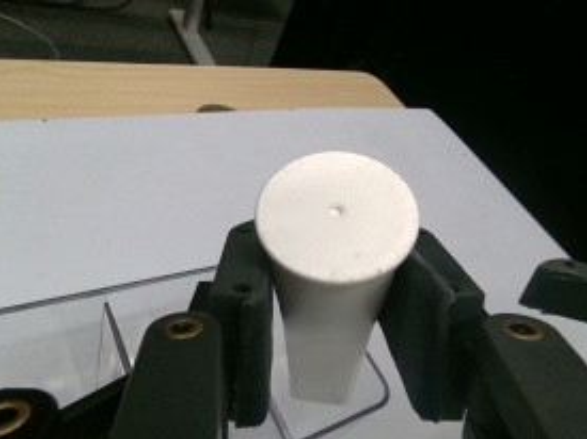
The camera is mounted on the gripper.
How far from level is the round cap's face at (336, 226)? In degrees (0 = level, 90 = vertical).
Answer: 24 degrees
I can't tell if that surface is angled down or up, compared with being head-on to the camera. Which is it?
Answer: Up
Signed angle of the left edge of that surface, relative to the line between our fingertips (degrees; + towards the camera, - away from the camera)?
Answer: -2
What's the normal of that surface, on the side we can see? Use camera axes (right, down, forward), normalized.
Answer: x=-0.04, y=-0.58, z=-0.82
